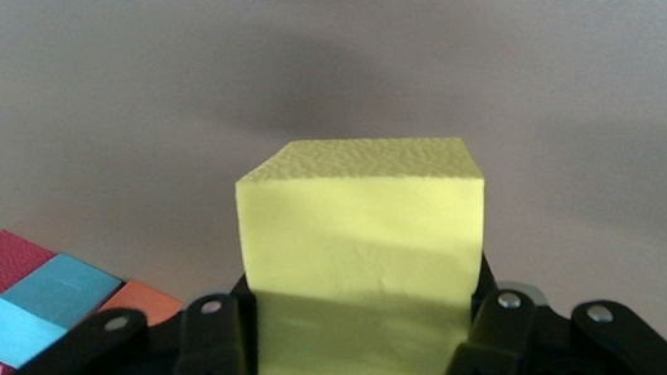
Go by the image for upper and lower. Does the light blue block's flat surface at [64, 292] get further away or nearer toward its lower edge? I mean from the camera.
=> Nearer.
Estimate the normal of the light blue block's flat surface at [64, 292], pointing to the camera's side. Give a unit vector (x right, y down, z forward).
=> x=0.28, y=-0.81, z=-0.51
